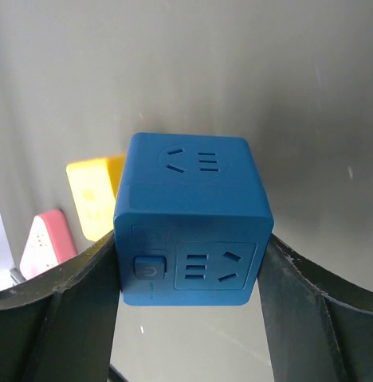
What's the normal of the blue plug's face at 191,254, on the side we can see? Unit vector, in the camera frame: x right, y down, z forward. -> [0.02, 0.57, -0.82]
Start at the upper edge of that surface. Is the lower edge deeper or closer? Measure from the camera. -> Deeper.
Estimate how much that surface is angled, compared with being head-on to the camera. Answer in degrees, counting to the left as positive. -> -3
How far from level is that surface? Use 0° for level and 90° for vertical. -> 49 deg.
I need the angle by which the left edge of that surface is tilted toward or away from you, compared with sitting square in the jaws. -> 3 deg toward me.
